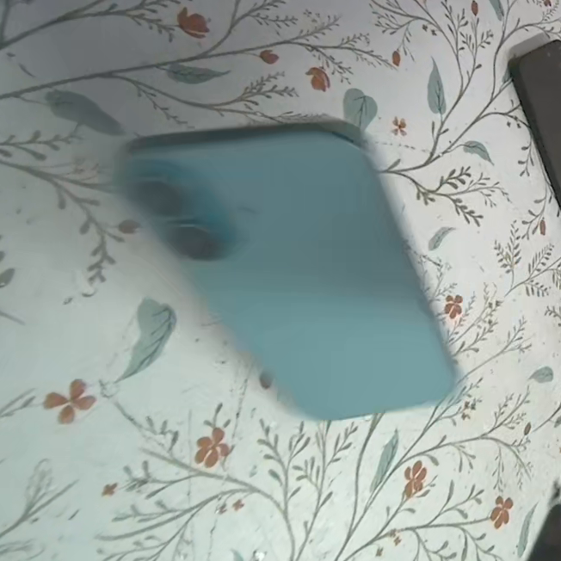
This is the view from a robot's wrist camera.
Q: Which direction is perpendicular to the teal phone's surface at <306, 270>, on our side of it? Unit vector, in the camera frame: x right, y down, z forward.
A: x=-0.18, y=0.78, z=-0.60
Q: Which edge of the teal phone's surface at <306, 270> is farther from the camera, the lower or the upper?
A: Lower.
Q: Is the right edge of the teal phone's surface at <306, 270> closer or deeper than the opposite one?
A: Closer.
